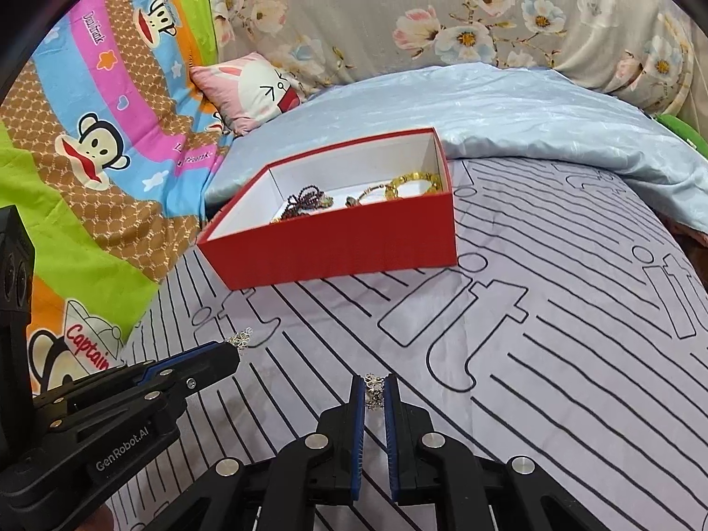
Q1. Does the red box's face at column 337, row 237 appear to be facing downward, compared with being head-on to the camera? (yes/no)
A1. Yes

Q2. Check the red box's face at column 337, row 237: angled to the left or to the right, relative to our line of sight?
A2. Left

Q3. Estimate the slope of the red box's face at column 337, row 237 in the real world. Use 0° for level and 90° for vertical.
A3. 90°

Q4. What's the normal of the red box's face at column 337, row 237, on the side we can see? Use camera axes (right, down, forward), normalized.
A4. (-0.14, 0.69, -0.71)

